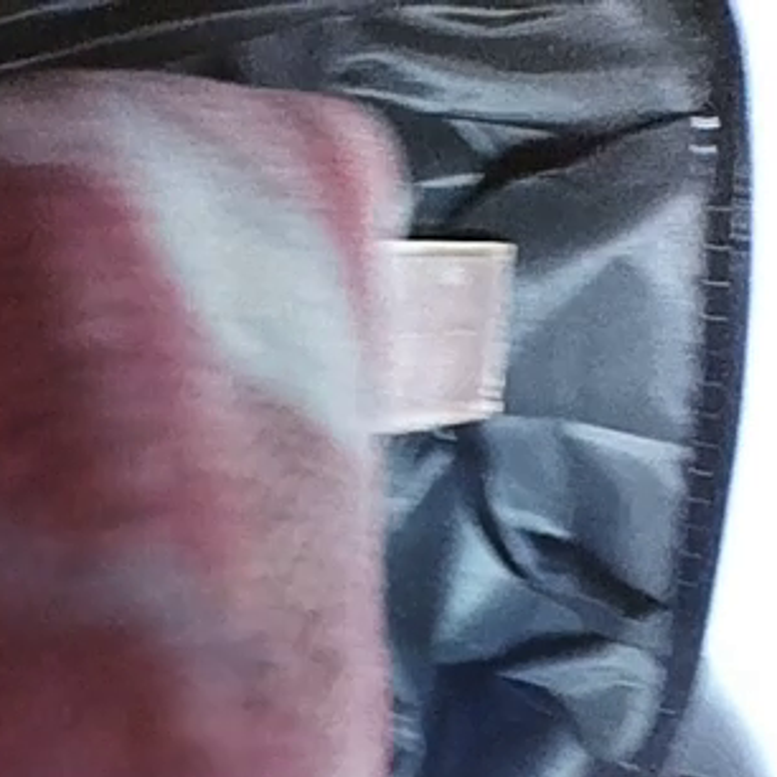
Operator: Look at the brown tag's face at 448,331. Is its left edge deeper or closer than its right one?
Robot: closer
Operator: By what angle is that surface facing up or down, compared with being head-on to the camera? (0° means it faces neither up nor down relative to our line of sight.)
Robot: down by 16 degrees
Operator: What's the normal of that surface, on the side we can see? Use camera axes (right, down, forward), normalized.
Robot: [0.57, 0.27, -0.78]
